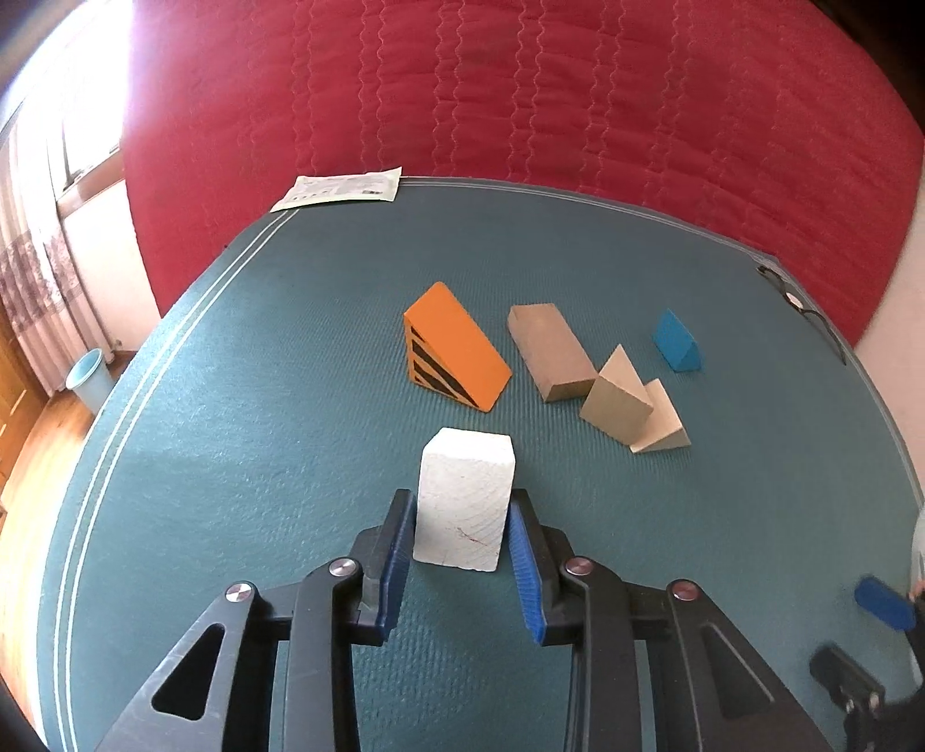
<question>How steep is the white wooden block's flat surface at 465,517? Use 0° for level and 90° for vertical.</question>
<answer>48 degrees</answer>
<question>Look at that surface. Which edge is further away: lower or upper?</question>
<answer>lower</answer>
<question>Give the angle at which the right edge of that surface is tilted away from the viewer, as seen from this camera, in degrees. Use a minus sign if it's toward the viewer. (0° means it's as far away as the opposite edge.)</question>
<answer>-5</answer>
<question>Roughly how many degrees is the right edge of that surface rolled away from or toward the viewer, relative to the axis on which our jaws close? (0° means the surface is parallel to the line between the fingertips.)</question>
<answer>toward by 6 degrees</answer>
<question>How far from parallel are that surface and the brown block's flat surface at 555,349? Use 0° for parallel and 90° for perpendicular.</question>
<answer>47 degrees</answer>
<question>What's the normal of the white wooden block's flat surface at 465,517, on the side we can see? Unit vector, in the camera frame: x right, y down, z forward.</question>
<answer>[-0.09, 0.08, -0.99]</answer>
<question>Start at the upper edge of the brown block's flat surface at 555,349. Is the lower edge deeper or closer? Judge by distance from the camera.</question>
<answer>closer</answer>
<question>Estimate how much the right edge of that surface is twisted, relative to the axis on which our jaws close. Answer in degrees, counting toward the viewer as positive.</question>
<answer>0</answer>
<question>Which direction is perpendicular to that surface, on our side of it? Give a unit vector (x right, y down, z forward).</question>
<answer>[0.01, -0.67, -0.74]</answer>
